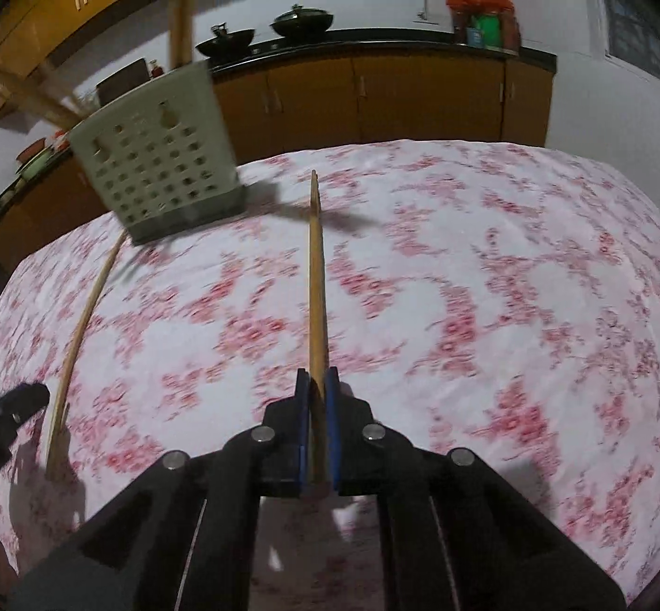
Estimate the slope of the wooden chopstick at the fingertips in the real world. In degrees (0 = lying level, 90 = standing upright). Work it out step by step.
Ends: lower (319, 482); upper (315, 170)
Axis, upper to lower (right, down, forward): [0.04, 0.76, -0.65]
Up: [-0.12, -0.62, -0.78]
Result: 2 degrees
